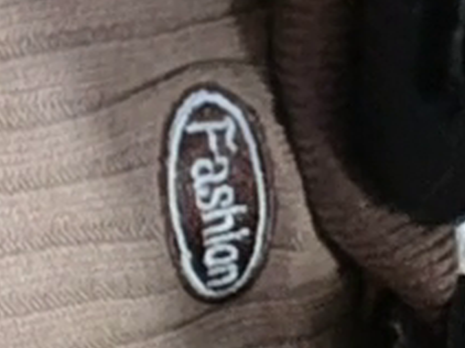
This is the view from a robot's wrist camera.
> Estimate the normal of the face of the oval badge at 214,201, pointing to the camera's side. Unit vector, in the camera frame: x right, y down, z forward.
x=0.40, y=0.25, z=-0.88
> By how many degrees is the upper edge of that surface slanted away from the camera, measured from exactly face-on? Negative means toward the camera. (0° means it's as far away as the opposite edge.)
-18
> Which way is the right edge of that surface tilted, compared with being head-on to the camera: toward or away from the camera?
away from the camera
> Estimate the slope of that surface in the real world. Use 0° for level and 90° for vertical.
1°
